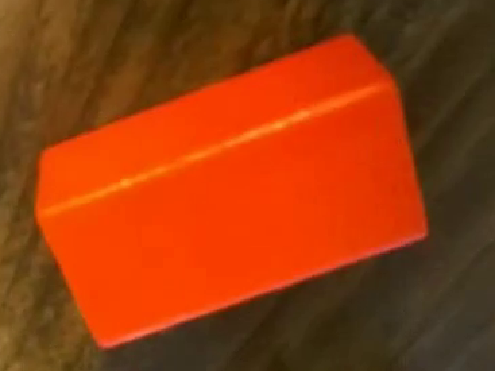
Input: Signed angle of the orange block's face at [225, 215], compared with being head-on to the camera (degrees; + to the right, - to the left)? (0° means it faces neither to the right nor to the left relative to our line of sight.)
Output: 7
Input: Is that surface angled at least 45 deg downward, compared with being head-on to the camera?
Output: no
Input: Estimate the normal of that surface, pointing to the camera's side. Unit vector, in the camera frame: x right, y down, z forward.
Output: x=0.13, y=0.38, z=-0.92
